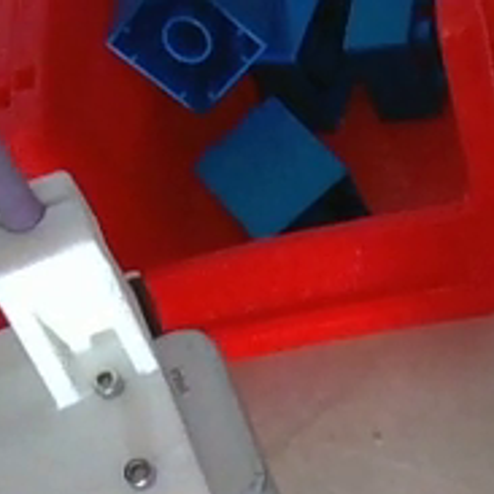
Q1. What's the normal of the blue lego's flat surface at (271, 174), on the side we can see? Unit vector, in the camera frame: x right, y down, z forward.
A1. (-0.42, -0.48, -0.77)

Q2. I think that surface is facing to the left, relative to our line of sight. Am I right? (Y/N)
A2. Y

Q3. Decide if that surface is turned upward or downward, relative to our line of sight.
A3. up

